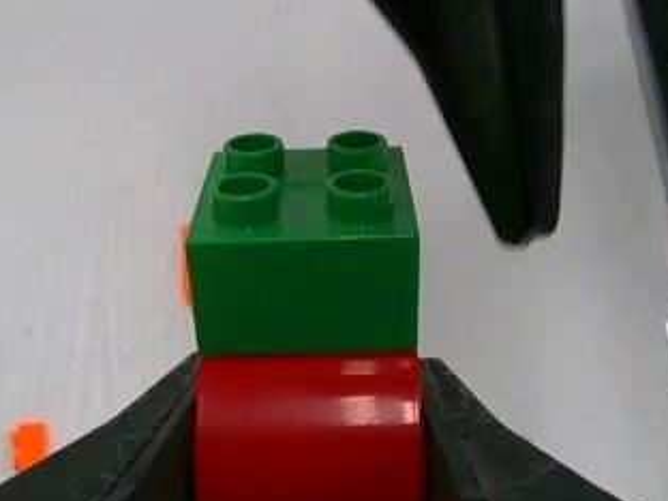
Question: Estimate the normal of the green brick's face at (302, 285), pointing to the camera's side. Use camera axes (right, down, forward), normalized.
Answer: (-0.02, 0.47, -0.88)

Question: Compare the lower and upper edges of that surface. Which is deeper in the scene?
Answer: Lower.

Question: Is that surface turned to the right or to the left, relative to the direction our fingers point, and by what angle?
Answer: 1° left.

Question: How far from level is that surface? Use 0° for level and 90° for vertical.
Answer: 58°.

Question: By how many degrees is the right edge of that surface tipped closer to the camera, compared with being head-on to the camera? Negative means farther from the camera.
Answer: 3

